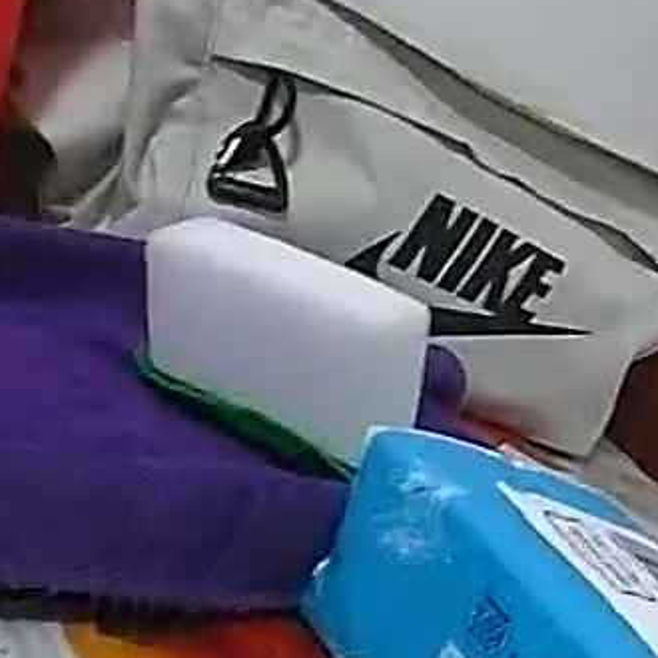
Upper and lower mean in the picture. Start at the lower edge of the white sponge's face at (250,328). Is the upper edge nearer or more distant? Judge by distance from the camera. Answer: nearer
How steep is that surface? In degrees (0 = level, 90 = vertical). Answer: 75°
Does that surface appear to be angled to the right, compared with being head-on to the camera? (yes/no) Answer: no
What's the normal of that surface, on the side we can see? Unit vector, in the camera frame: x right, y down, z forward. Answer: (-0.54, 0.24, -0.81)
